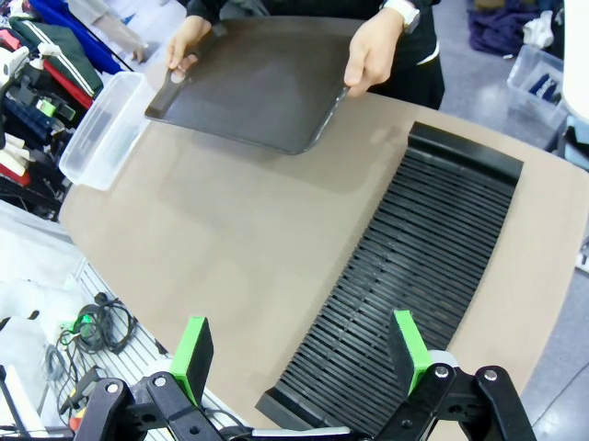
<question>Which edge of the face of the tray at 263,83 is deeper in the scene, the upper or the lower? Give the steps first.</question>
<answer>Normal (right, down, forward): [-0.41, -0.29, -0.87]
Result: the upper edge</answer>
